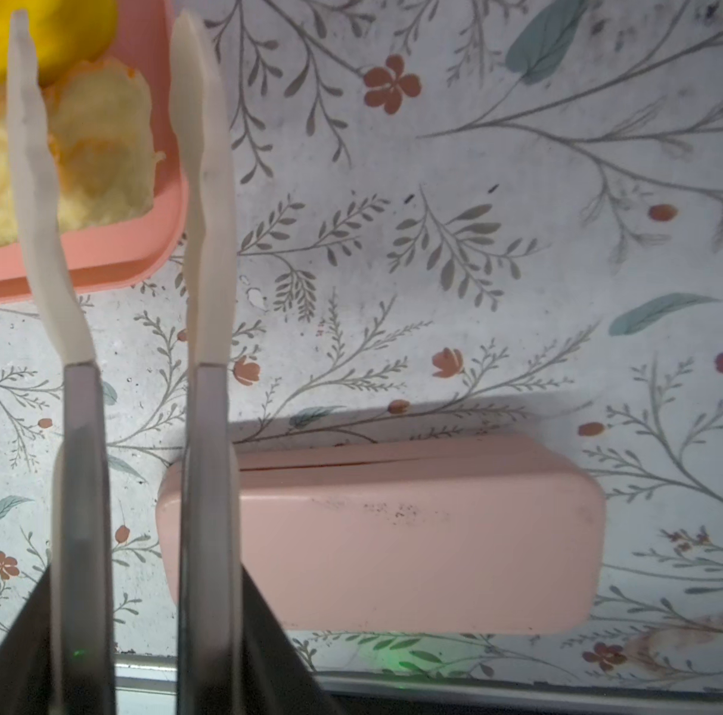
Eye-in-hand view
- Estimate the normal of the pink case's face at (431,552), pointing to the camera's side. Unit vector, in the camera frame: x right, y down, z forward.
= [0.27, 0.30, -0.91]
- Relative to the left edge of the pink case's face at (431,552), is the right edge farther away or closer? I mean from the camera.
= farther away
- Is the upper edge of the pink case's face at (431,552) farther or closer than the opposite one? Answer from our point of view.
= closer
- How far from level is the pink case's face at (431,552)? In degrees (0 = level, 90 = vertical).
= 2 degrees
